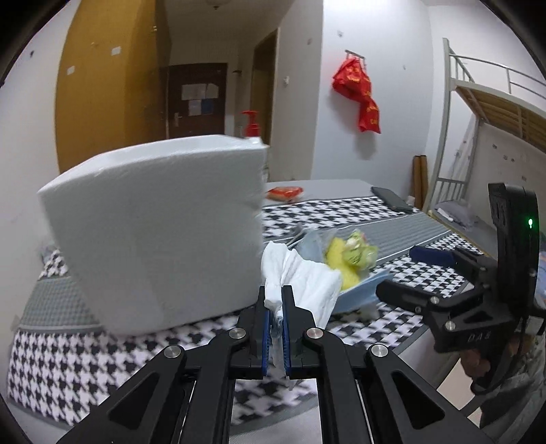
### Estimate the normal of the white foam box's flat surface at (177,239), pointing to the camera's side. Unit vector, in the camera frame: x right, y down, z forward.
(0.47, 0.43, -0.77)

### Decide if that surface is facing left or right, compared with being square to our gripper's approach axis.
Right.

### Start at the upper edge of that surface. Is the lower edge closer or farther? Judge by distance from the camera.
Farther.

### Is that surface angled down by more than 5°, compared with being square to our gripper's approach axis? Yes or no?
Yes.

